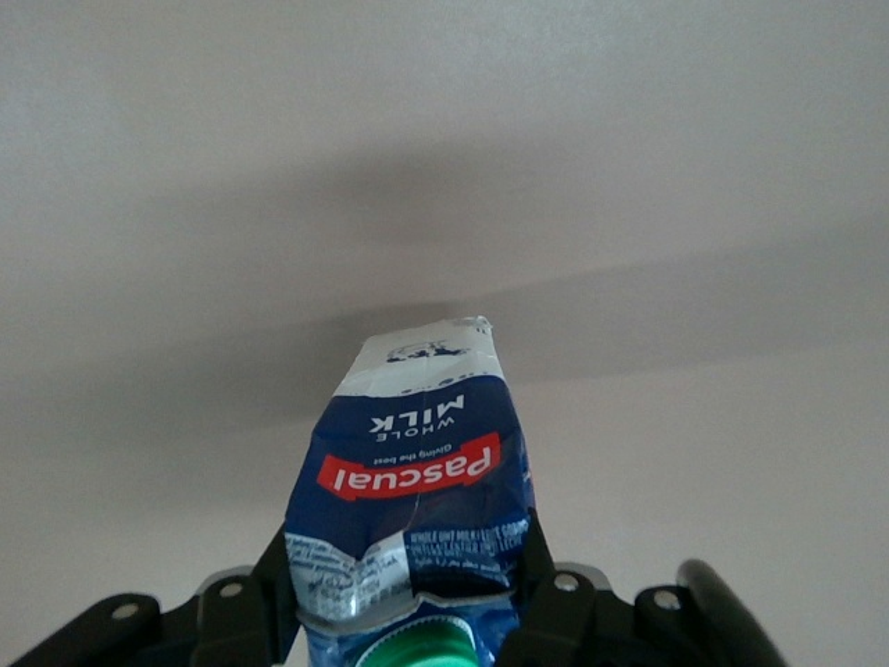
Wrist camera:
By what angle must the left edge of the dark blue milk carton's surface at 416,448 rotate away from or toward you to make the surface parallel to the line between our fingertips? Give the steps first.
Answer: Normal (right, down, forward): (-0.16, -0.95, -0.27)
Line between the fingertips: (1.00, -0.01, 0.00)
Result: turn it toward me by 9 degrees
